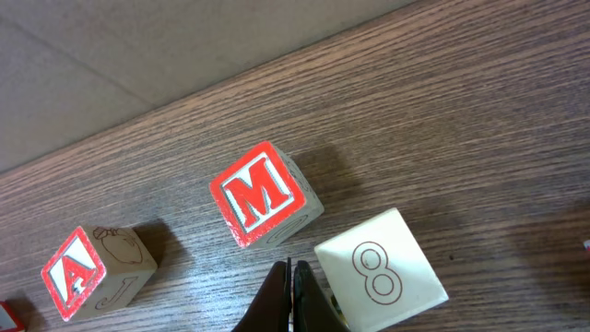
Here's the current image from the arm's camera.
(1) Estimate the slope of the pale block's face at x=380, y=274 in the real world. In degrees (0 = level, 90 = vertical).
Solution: 1 degree.
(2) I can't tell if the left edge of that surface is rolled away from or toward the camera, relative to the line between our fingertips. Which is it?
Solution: Away from the camera.
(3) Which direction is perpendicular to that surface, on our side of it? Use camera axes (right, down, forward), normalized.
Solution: (-0.30, -0.22, -0.93)
